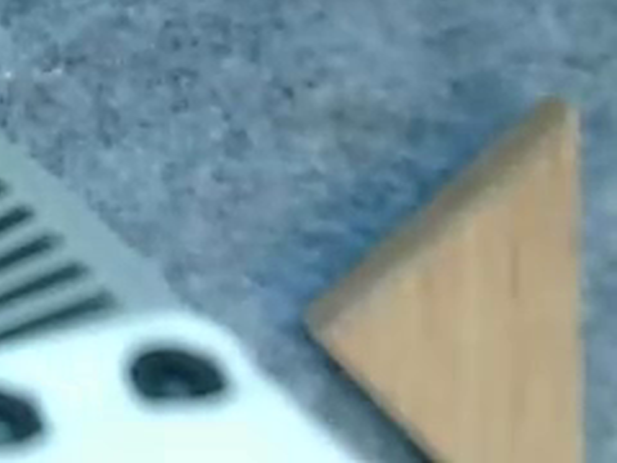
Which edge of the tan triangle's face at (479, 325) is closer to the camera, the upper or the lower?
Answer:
the upper edge
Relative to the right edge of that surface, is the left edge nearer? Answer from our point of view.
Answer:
yes
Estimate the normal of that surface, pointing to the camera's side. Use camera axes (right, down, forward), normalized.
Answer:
x=0.27, y=0.22, z=-0.94
